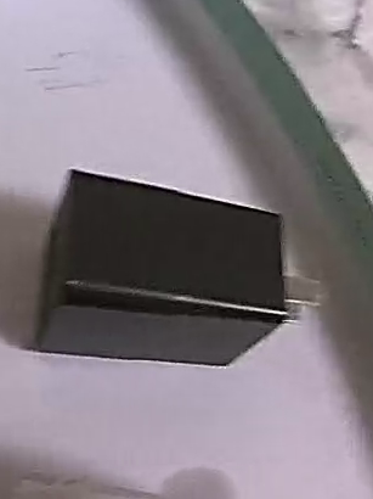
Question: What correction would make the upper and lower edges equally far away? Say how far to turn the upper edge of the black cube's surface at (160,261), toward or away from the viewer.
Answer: turn it 22° toward the viewer

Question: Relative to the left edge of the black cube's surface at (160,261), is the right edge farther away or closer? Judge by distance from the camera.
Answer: farther away

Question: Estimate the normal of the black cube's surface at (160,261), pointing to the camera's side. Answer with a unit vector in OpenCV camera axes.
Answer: [0.36, -0.37, -0.85]

